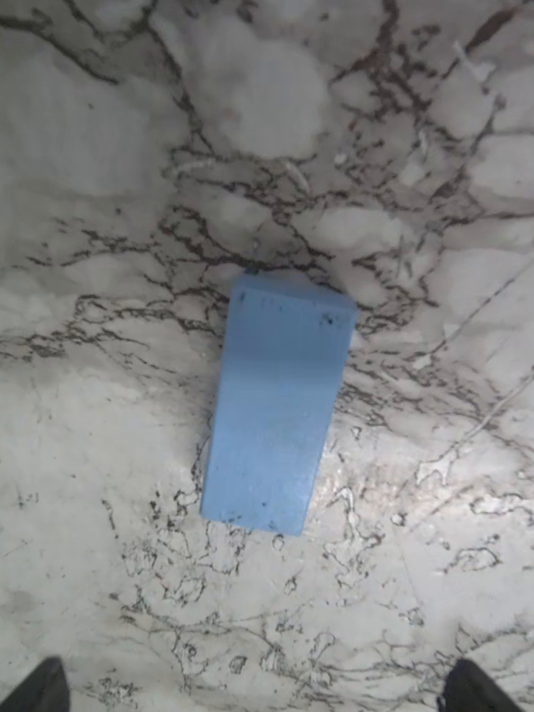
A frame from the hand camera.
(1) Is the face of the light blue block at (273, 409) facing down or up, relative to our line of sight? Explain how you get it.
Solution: Normal (right, down, forward): [-0.05, 0.33, -0.94]
Result: down
